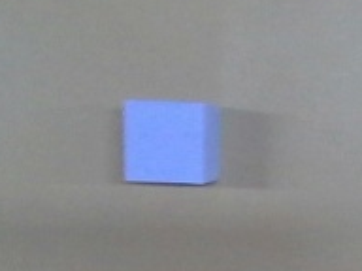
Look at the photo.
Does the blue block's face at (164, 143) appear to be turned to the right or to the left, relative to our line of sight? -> left
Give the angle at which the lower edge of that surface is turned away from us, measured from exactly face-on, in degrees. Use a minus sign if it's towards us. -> 2
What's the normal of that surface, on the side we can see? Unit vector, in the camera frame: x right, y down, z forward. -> [-0.26, 0.02, -0.96]
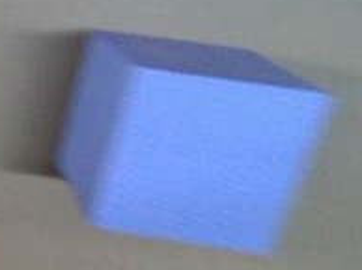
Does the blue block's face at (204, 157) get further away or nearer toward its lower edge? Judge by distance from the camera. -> further away
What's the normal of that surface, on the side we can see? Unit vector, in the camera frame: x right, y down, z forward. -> [0.30, 0.33, -0.89]
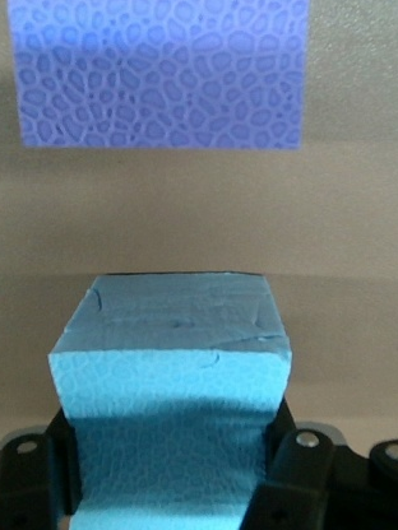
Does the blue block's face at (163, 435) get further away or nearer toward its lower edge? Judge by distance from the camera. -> further away
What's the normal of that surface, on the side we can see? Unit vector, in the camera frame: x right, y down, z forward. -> [0.01, 0.38, -0.92]
